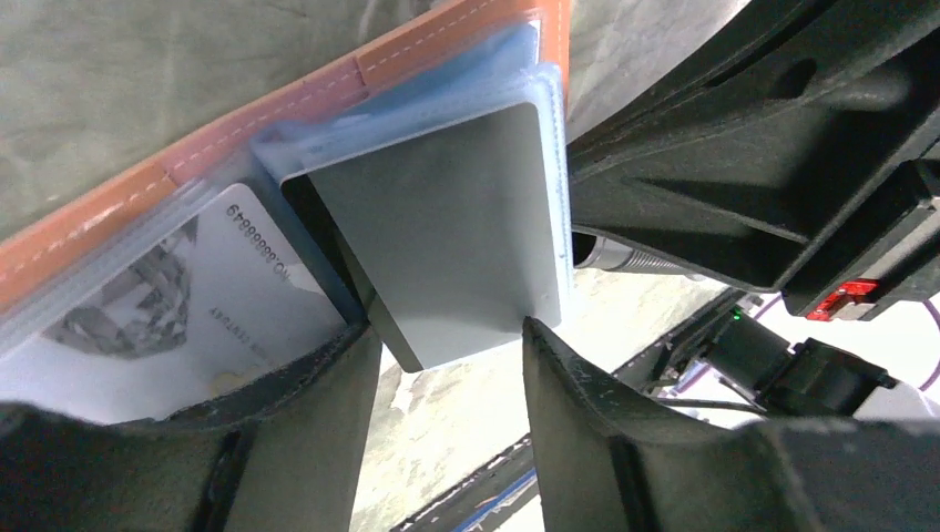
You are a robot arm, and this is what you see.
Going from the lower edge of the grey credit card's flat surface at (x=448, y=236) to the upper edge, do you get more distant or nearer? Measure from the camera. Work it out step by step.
Normal (right, down, forward): [0.18, 0.67, -0.72]
Result: nearer

